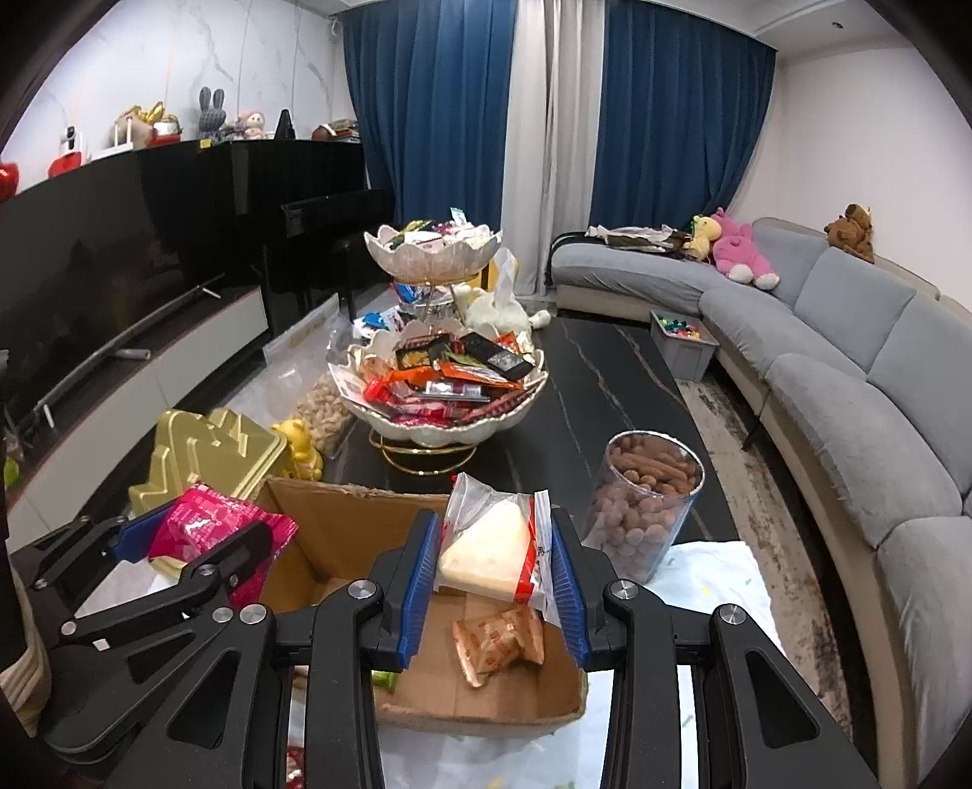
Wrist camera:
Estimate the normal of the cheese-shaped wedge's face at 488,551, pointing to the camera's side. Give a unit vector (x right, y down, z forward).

(-0.13, -0.68, -0.72)

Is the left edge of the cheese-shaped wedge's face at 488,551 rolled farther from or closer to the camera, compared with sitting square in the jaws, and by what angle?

farther by 7 degrees

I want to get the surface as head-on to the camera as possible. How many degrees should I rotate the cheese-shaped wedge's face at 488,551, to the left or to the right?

turn it right by 8 degrees

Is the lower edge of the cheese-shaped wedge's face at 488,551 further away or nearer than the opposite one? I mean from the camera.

nearer

